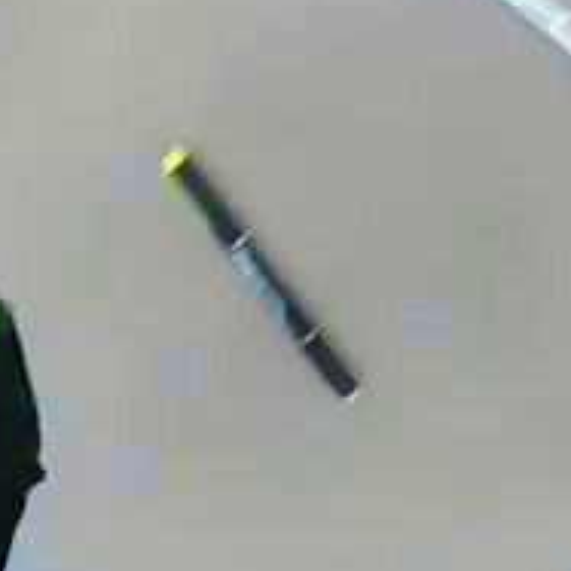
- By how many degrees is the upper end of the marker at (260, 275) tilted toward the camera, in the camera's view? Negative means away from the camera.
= 9
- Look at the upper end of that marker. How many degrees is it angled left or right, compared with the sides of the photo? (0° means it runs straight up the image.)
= 36° left
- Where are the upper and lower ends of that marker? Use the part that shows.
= (169, 150) and (352, 398)
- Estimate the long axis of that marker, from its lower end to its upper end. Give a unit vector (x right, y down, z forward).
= [-0.58, -0.79, -0.18]
